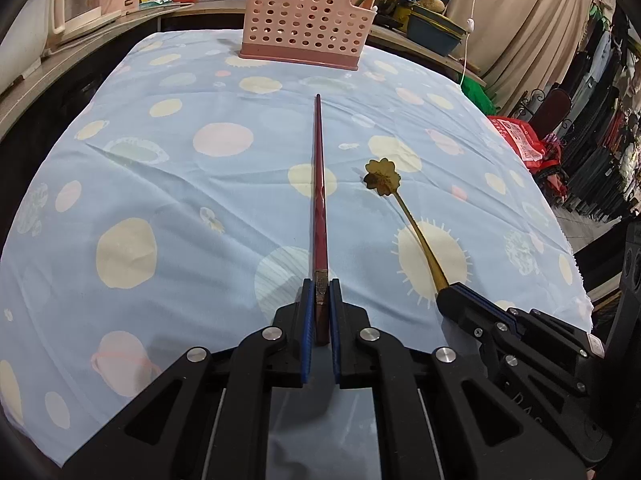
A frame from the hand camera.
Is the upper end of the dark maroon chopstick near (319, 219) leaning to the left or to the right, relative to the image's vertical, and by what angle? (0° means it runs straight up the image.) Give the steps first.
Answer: Ends: upper (317, 94); lower (322, 344)
Result: left by 1 degree
